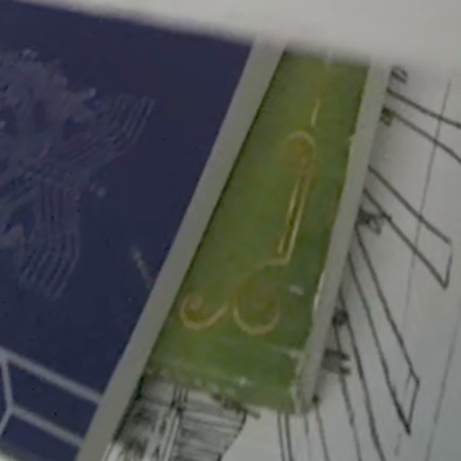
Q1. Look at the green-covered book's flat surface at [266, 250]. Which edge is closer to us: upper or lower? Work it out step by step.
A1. Normal (right, down, forward): (-0.14, -0.40, -0.91)
Result: lower

